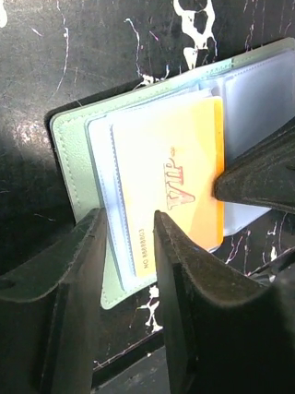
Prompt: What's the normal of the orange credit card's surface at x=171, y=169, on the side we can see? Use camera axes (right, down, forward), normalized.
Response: (0.50, 0.32, -0.80)

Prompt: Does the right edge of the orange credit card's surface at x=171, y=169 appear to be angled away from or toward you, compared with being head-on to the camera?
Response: away

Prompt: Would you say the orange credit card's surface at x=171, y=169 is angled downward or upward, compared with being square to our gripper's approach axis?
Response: up

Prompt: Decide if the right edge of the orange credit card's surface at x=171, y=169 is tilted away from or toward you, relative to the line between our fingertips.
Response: away

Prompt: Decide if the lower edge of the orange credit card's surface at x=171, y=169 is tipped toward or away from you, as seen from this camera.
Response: away

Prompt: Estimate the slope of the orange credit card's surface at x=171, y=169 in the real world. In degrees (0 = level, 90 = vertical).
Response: 7 deg

